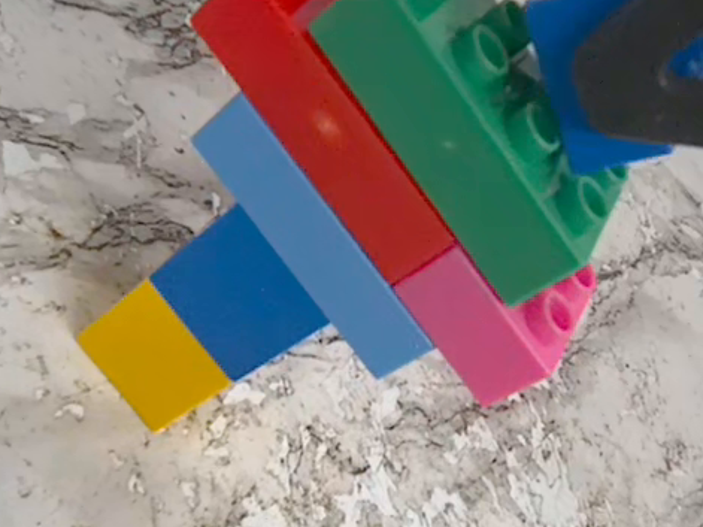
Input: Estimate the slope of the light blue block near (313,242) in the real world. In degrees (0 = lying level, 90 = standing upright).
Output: 1°
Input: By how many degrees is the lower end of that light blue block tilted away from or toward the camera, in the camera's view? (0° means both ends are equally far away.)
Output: away from the camera by 7°
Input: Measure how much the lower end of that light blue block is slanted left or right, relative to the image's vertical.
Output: right by 37°
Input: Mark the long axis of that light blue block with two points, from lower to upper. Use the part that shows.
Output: (409,368) and (216,114)
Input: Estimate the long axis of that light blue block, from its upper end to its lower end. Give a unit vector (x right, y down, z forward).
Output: x=0.62, y=0.77, z=0.17
